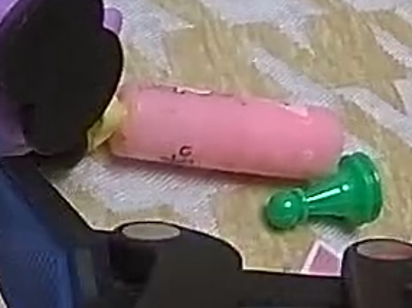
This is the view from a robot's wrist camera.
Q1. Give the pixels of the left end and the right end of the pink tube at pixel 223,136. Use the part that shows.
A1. 101,116 and 346,154

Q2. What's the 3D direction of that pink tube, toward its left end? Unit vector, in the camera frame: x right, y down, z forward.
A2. x=-0.89, y=-0.15, z=-0.43

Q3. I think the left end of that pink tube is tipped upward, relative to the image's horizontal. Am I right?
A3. Yes.

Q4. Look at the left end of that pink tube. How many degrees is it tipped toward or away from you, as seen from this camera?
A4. Toward me by 26°.

